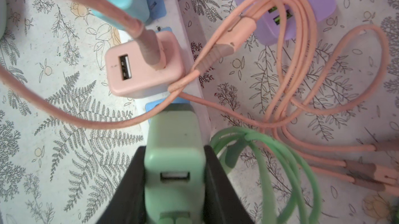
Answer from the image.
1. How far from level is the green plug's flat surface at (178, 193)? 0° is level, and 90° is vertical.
13°
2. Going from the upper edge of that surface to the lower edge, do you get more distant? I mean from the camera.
Yes
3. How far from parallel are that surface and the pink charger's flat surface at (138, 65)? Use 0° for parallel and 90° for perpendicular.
20°
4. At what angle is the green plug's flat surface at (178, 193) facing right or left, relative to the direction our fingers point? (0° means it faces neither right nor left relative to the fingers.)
1° right
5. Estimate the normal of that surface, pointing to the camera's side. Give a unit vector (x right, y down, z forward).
[0.14, 0.40, -0.91]
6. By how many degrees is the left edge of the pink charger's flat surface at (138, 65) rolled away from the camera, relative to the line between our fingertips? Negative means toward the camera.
10
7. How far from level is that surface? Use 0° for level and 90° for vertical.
6°
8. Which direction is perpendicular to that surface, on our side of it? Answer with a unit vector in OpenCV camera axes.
[-0.04, 0.13, -0.99]
